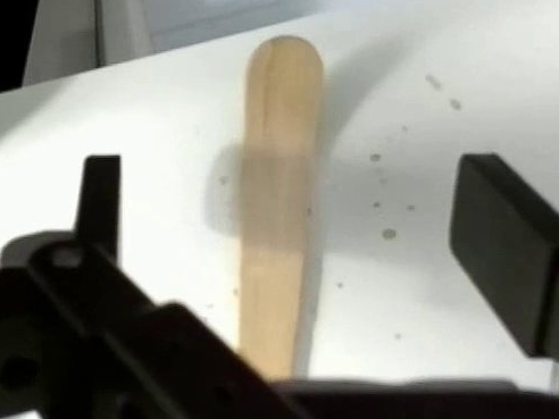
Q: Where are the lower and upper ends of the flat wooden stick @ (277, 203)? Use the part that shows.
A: (266, 379) and (287, 36)
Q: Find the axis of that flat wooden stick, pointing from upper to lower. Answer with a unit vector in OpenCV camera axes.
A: (-0.06, 0.89, 0.44)
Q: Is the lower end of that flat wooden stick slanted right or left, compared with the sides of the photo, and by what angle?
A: left by 3 degrees
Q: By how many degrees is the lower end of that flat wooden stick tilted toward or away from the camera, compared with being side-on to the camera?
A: away by 27 degrees
